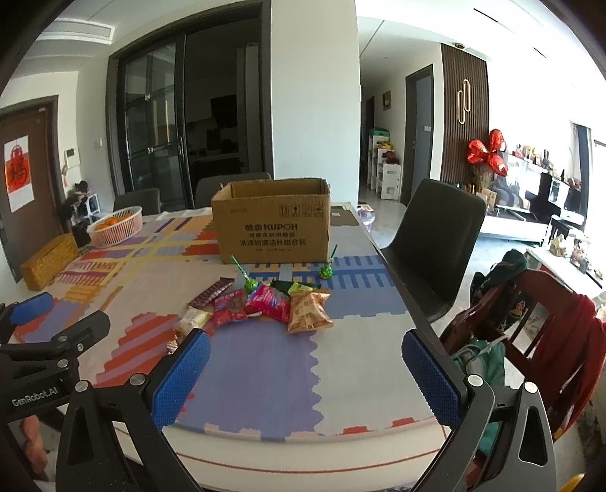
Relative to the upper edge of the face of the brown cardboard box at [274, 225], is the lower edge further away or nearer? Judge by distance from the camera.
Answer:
Further away.
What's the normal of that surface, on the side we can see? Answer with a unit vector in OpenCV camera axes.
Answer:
x=-0.01, y=0.50, z=-0.87
